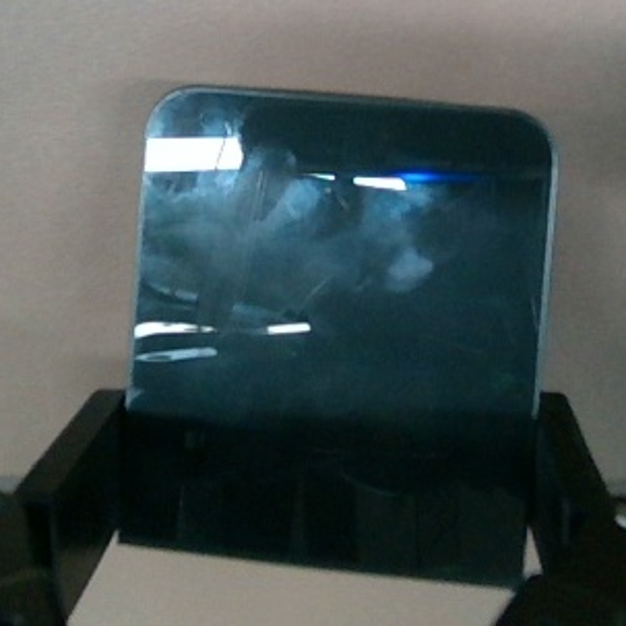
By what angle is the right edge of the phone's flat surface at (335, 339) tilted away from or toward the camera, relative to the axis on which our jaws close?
toward the camera by 3 degrees
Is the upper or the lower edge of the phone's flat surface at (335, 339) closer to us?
the upper edge
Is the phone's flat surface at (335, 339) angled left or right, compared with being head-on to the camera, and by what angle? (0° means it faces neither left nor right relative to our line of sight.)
left by 6 degrees
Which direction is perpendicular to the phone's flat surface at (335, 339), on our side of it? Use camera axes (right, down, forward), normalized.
x=-0.13, y=0.23, z=-0.96
